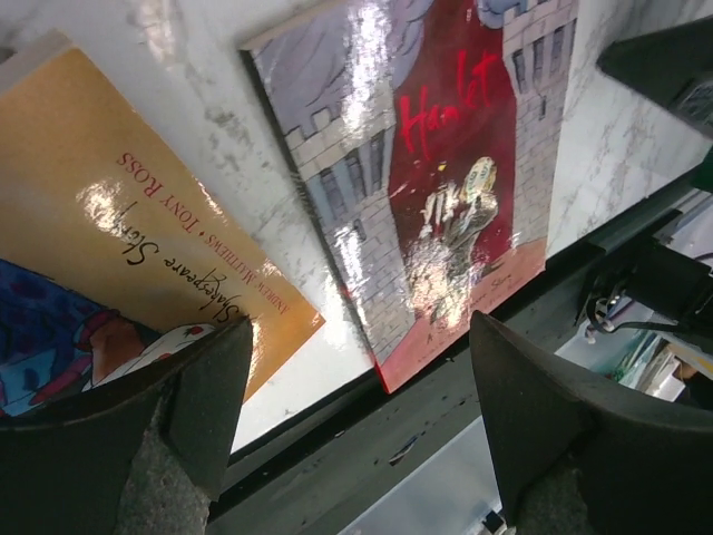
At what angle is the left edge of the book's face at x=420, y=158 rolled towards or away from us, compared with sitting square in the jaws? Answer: Towards us by 34°
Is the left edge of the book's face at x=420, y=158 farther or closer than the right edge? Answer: Closer
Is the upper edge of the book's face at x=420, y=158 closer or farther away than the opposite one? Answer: Closer
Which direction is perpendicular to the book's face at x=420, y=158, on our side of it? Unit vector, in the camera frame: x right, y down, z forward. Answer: x=0.56, y=0.53, z=-0.64
